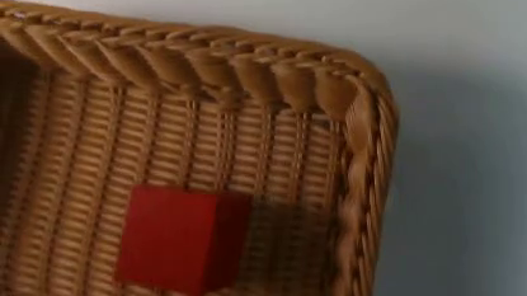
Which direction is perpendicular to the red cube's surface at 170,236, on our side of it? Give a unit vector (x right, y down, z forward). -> (-0.32, -0.05, -0.94)
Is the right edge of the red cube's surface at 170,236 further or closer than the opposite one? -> closer
